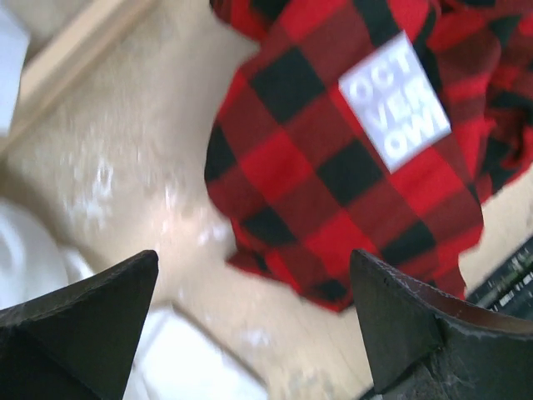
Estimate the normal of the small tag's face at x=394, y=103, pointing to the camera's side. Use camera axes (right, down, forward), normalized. [0.08, 0.34, -0.94]
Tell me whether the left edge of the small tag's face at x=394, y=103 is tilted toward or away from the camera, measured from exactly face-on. Toward the camera
